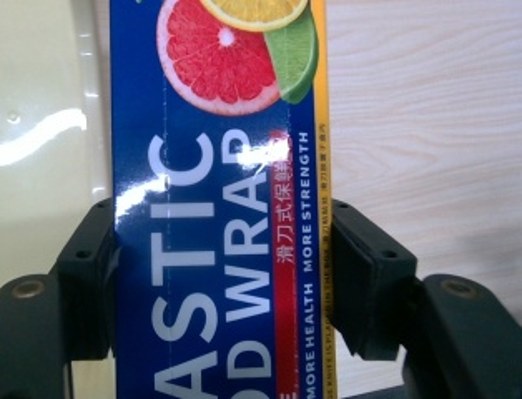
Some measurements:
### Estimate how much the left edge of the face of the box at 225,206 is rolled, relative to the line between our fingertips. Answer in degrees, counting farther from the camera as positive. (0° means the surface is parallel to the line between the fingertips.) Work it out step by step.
Normal (right, down, forward): (0.26, -0.04, -0.96)
Line between the fingertips: (0.98, 0.00, 0.21)
Result: -3

